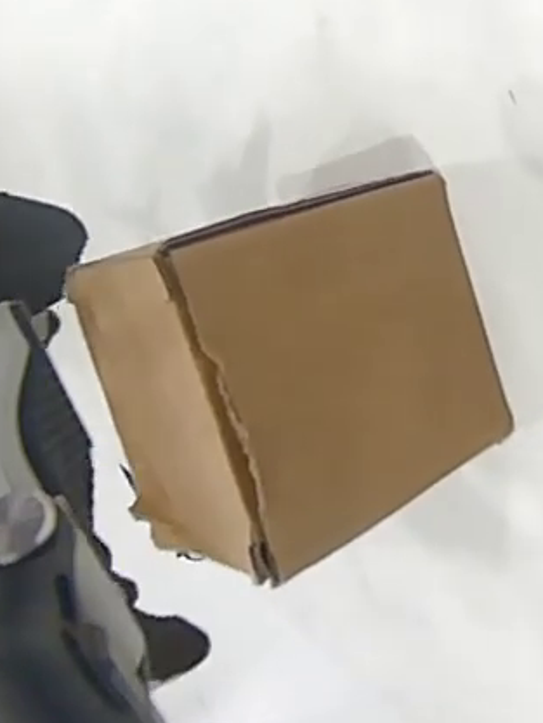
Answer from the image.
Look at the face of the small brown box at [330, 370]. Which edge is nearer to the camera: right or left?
The left edge.
